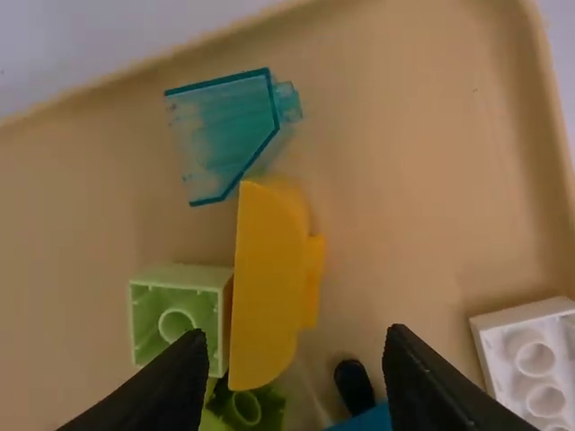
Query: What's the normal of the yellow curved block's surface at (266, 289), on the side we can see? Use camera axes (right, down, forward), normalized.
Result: [-0.13, 0.20, -0.97]
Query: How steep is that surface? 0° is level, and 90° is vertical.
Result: 1°.
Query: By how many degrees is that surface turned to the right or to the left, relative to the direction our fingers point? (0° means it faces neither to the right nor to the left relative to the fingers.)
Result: To the left by 6°.
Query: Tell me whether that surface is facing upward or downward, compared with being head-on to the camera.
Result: Downward.
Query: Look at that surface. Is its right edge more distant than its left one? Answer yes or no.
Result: No.
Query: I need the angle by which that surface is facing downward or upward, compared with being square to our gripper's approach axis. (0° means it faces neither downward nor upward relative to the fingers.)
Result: Upward by 14°.
